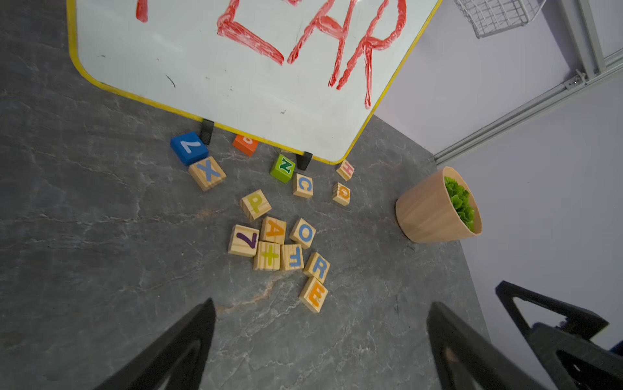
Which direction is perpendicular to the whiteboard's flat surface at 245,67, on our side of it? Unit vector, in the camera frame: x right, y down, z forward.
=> [0.36, 0.63, -0.69]
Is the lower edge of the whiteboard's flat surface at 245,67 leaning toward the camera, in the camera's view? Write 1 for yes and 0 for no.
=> 0
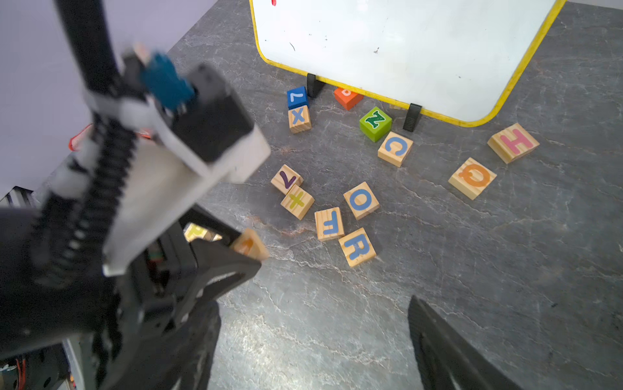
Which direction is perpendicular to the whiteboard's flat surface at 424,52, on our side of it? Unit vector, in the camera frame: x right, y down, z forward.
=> [-0.59, 0.56, -0.58]
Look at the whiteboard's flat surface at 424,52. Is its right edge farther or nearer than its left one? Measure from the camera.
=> Nearer
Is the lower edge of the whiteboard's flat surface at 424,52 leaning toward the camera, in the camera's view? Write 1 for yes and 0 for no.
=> 0
